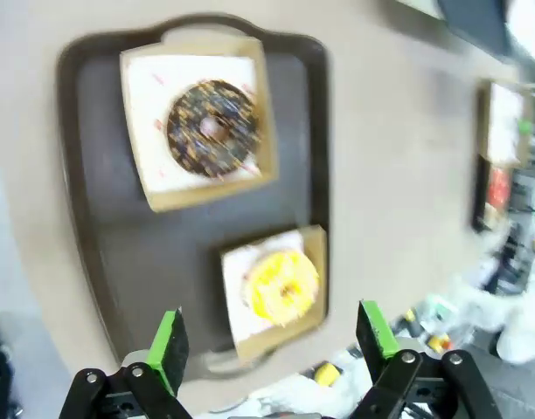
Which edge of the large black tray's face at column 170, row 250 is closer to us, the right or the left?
the left edge

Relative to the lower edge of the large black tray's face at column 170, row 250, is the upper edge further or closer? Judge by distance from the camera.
closer

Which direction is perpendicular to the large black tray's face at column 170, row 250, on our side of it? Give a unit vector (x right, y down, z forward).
x=0.47, y=0.21, z=-0.85

